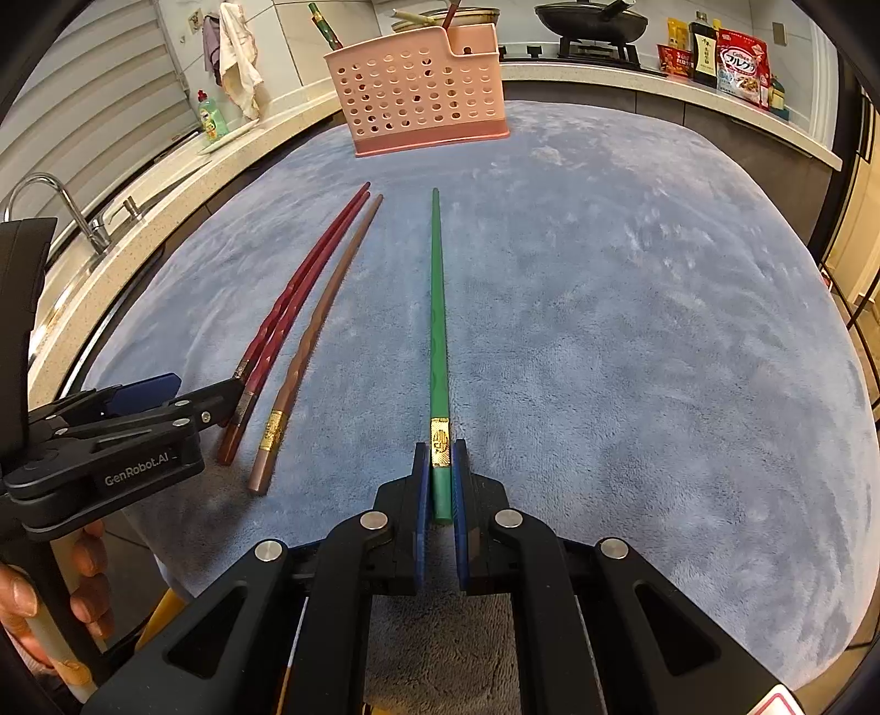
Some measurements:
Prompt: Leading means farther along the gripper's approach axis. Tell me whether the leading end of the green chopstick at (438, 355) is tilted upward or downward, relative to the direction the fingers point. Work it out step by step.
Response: Ends: upper (435, 188); lower (441, 523)
Axis, lower to upper (right, down, forward): (-0.02, -0.79, 0.61)
Fingers: (0.00, -0.22, 0.98)
Result: Up.

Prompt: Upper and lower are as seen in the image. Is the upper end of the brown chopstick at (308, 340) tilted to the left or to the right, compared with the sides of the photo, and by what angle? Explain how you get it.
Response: Ends: upper (381, 194); lower (255, 493)
Result: Right by 23 degrees.

